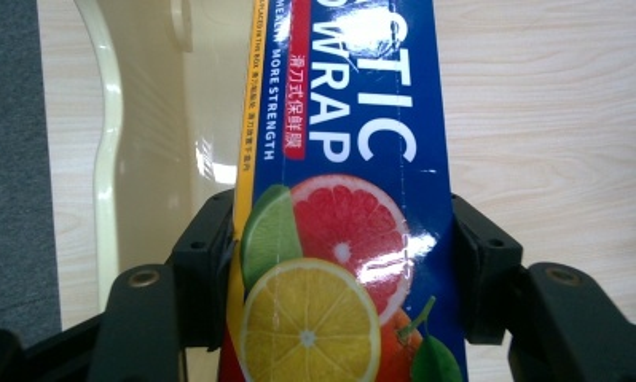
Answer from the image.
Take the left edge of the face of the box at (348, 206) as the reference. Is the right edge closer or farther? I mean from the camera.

farther

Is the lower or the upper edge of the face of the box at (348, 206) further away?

upper

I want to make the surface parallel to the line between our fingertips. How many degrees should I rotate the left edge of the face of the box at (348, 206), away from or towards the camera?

turn it away from the camera by 2 deg

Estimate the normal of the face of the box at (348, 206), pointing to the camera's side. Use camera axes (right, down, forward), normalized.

[0.09, -0.30, -0.95]

